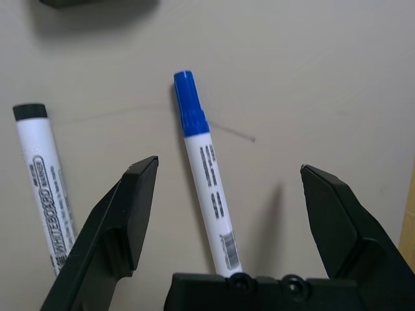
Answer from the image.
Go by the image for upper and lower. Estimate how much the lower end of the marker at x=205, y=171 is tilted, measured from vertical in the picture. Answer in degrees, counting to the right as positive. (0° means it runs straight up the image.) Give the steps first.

Ends: lower x=230, y=276; upper x=181, y=71
Result: 14

